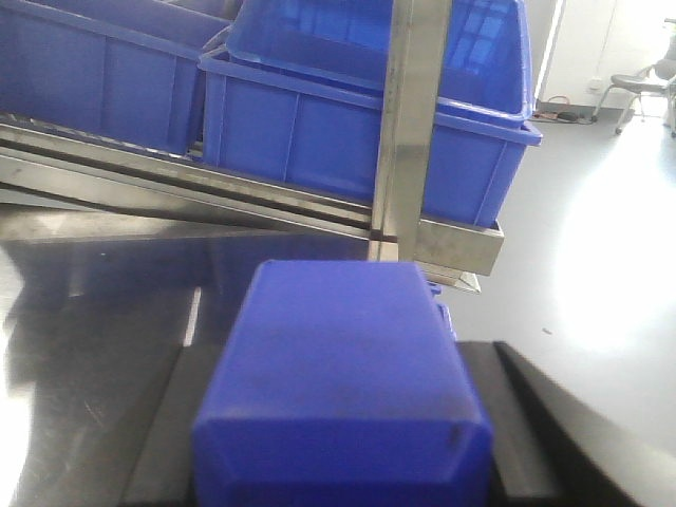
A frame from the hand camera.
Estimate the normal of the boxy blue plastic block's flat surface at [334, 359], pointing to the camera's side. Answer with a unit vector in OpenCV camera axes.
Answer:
x=-0.03, y=-0.92, z=-0.39
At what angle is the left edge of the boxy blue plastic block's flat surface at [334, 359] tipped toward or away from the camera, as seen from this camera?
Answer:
3 deg away
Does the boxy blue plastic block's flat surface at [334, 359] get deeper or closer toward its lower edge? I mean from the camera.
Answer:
closer
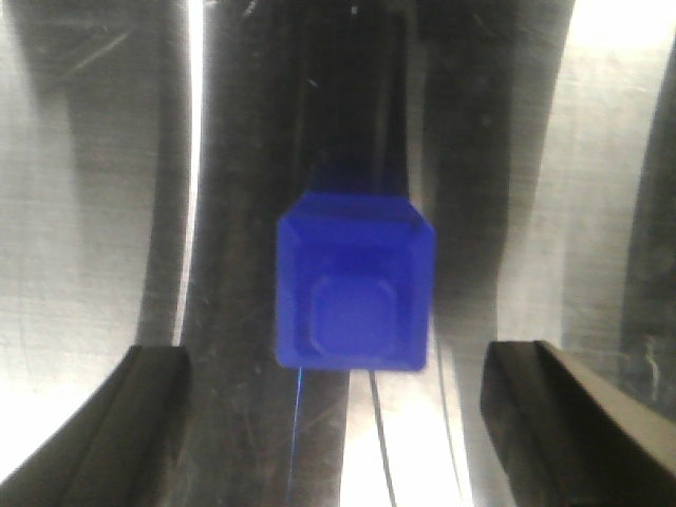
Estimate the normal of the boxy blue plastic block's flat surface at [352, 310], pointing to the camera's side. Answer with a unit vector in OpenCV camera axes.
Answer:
x=-0.03, y=0.17, z=-0.98
